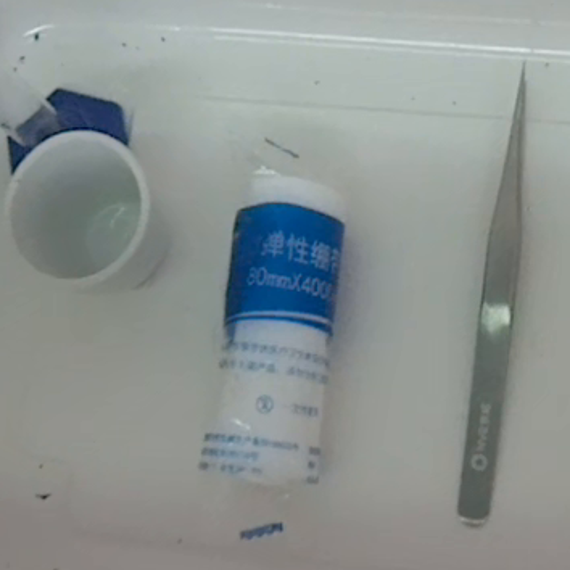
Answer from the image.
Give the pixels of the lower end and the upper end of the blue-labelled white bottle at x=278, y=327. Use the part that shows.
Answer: x=256, y=483 and x=300, y=173
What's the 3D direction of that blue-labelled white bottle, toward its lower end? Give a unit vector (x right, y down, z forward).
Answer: (-0.14, 0.97, -0.20)
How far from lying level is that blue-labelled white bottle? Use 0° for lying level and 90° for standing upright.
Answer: 1 degree
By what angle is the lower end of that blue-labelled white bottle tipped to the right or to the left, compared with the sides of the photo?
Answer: 8 degrees to the left
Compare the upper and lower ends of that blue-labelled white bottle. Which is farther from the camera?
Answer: the upper end
